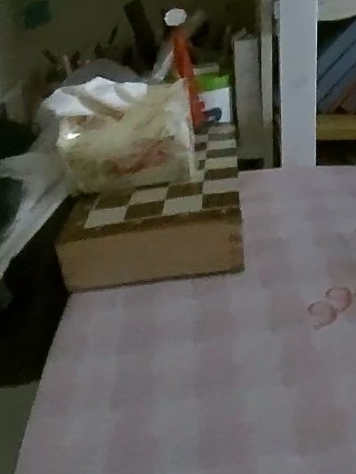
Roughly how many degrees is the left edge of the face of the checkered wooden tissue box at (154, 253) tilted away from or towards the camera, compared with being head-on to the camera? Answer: Away from the camera by 6 degrees.
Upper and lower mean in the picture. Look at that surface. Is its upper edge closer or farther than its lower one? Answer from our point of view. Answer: Closer.
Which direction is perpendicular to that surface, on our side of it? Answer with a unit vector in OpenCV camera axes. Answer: (-0.06, 0.35, -0.93)
